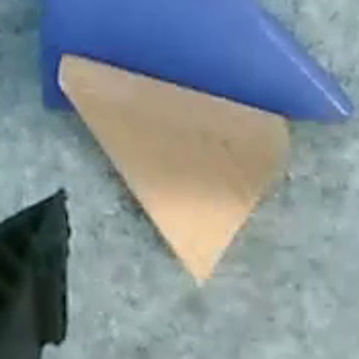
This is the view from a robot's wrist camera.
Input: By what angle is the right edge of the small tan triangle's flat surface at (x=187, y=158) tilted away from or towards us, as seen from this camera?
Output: 1° away from us
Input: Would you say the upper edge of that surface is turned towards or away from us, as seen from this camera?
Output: towards us
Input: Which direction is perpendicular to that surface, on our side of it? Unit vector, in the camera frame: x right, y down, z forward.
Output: [0.01, 0.44, -0.90]
